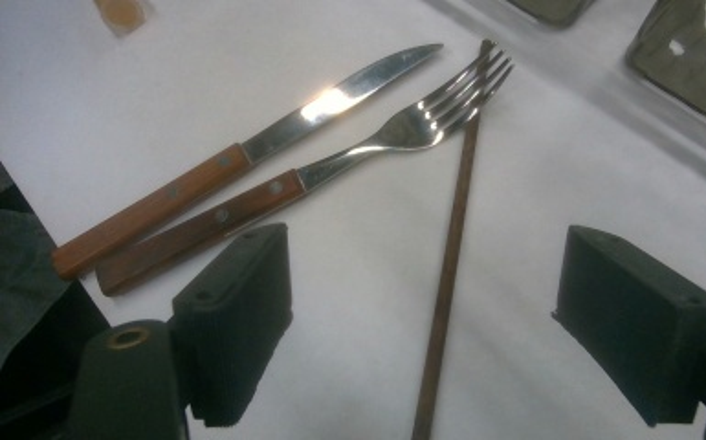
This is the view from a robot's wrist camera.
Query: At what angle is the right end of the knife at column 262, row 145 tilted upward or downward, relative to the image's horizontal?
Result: 31° up.
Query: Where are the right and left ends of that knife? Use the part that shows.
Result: column 438, row 40 and column 54, row 270
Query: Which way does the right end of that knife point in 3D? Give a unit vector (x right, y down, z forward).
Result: (0.84, -0.54, 0.05)
